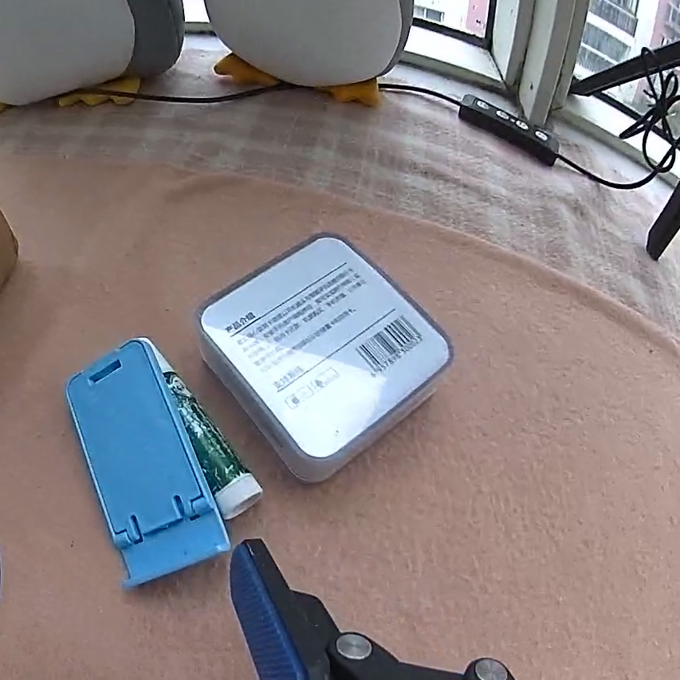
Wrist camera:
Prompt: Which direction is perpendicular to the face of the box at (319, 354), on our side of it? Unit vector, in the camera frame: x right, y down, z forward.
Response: x=0.15, y=-0.52, z=-0.84

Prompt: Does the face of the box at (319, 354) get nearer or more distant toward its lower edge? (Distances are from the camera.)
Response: nearer

